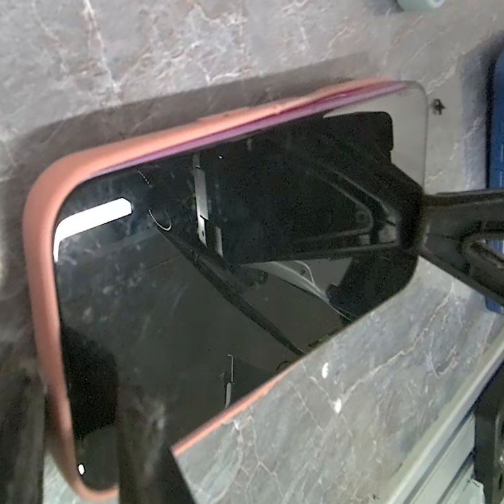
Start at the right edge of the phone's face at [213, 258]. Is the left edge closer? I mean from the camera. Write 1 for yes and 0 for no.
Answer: 1
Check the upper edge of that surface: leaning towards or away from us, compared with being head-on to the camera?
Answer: towards
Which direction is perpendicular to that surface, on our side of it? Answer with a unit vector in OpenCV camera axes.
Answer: x=0.77, y=0.28, z=-0.57
